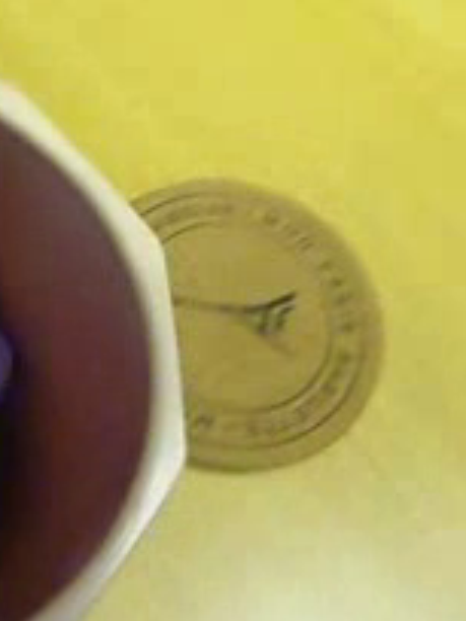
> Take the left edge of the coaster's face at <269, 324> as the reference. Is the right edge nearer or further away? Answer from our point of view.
further away
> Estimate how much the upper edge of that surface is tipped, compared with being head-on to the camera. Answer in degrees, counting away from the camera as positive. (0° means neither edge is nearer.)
23
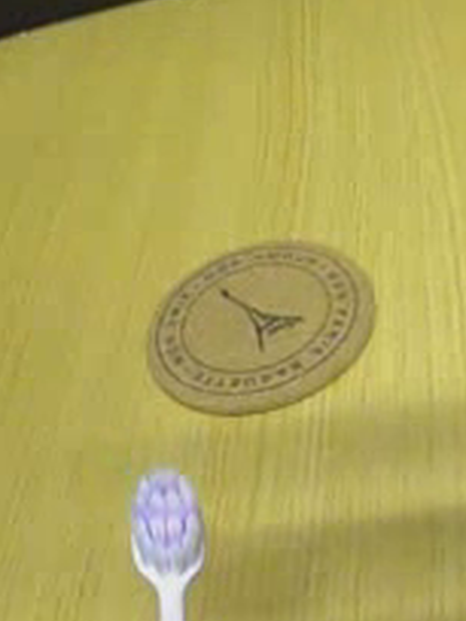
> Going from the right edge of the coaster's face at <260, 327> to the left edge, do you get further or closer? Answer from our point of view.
further
